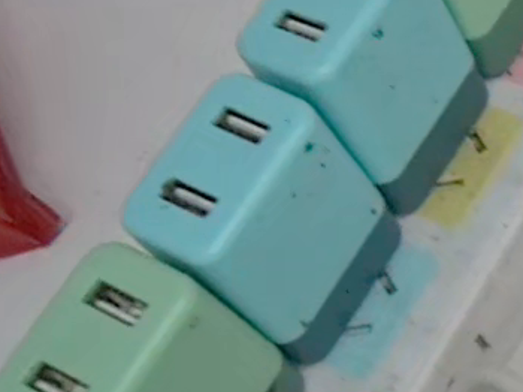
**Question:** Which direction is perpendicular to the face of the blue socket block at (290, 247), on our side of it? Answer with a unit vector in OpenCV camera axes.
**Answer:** [0.66, 0.32, -0.68]

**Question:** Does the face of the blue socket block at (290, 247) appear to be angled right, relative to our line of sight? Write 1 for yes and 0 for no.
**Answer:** 1

